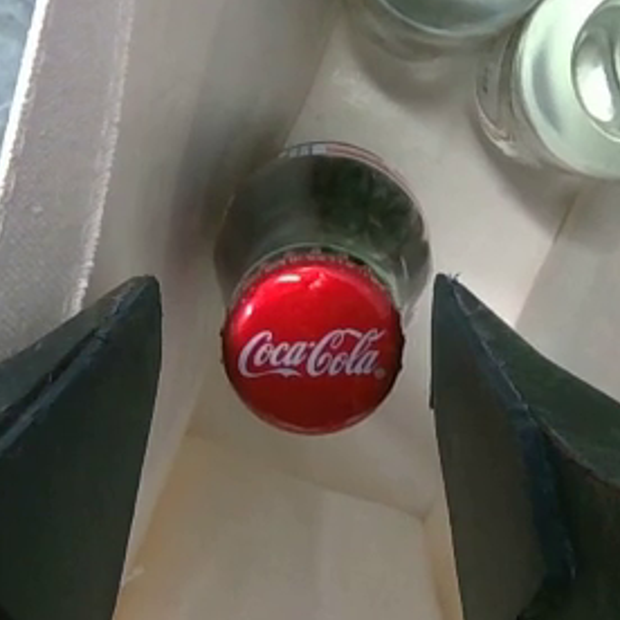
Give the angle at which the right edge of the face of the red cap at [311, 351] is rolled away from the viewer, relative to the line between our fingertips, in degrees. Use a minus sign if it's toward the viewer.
1

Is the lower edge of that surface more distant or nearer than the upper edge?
more distant

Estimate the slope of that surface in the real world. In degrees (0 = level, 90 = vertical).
1°

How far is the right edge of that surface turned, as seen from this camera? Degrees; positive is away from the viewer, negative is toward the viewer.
-1

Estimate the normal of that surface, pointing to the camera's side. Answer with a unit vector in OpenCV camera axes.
(-0.01, 0.17, -0.98)

